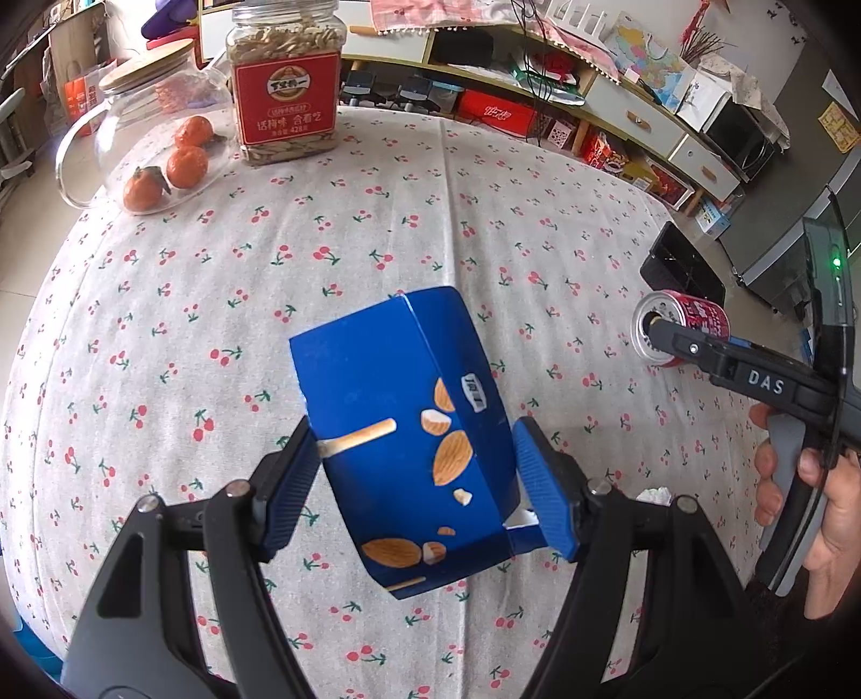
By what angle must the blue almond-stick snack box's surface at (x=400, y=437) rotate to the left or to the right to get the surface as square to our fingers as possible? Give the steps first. Normal (right, down, forward): [-0.03, -0.21, -0.98]
Fingers: [-0.05, -0.30, 0.95]
Result: turn it to the right by 6°
